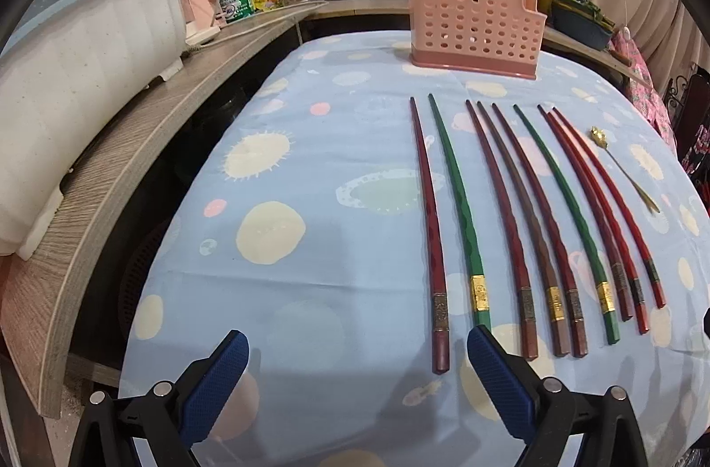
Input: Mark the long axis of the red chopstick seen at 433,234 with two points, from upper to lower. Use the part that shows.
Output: 411,97 and 441,373
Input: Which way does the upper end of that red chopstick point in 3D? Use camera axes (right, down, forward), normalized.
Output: [0.06, -0.83, 0.55]
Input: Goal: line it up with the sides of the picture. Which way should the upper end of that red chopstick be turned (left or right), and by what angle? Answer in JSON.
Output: {"turn": "right", "degrees": 6}
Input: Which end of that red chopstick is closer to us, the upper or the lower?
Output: Lower.
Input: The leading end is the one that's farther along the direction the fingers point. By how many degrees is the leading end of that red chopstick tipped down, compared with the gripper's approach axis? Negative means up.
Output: -44
